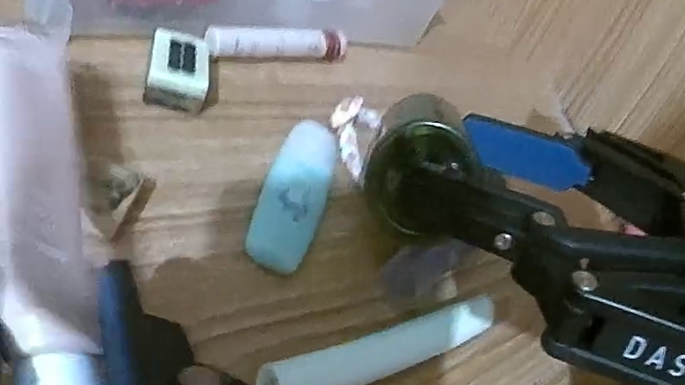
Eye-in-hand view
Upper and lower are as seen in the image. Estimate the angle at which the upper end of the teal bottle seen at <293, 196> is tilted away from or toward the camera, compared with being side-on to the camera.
Away by 43 degrees.
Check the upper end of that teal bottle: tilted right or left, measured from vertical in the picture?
Right.
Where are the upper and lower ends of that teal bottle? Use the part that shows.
<318, 122> and <266, 269>
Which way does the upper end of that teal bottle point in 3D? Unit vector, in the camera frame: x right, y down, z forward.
[0.18, -0.69, 0.70]
